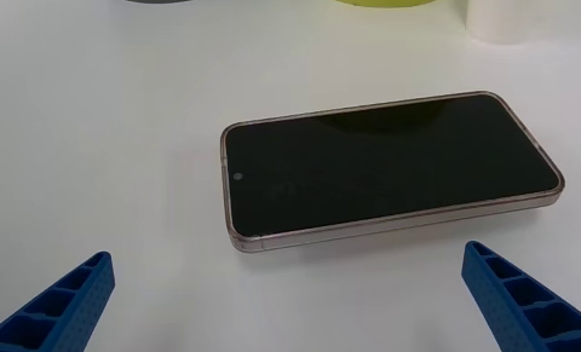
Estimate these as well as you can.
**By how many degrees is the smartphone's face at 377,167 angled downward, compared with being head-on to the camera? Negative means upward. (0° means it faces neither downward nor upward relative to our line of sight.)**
-43

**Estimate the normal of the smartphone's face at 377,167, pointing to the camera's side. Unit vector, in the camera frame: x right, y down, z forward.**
x=-0.03, y=-0.66, z=-0.75

